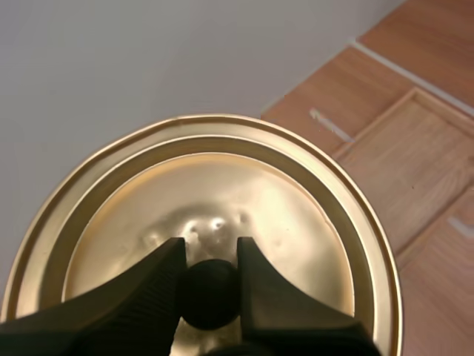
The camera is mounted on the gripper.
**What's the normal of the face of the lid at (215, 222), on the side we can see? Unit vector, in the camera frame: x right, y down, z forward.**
x=0.01, y=-0.25, z=-0.97

